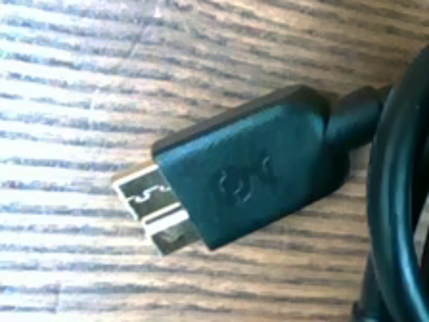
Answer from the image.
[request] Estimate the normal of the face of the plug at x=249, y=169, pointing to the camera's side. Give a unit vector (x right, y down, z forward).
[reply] [-0.06, 0.27, -0.96]
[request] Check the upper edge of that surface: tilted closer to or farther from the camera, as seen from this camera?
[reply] closer to the camera
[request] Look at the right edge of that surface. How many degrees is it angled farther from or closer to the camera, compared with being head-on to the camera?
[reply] 1° closer to the camera
